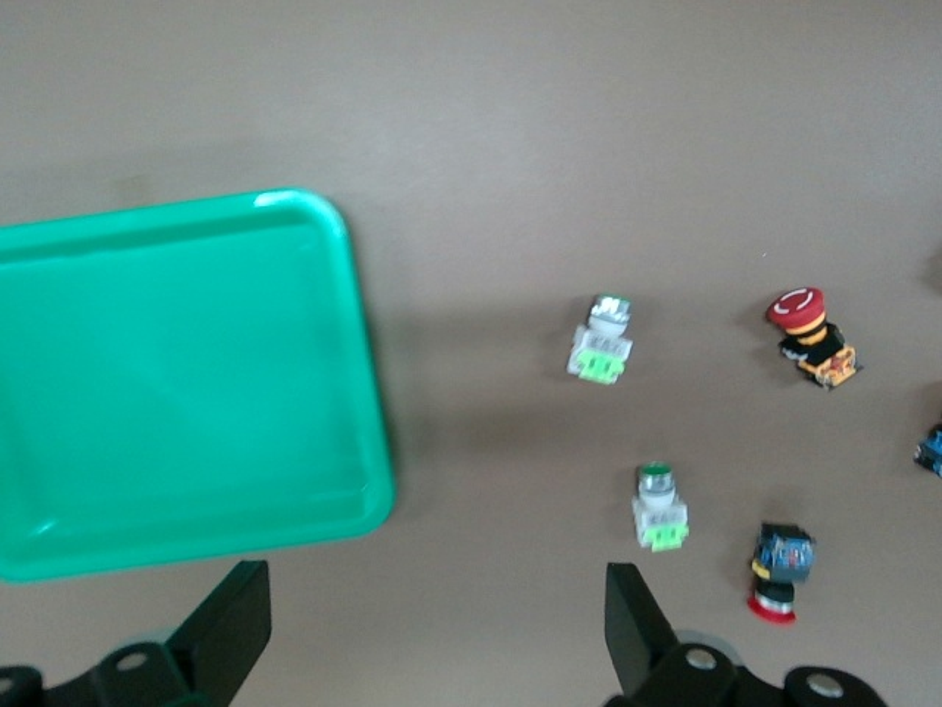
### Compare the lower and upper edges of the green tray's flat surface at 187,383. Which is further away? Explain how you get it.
Normal (right, down, forward): [0.02, 0.22, -0.98]
Result: lower

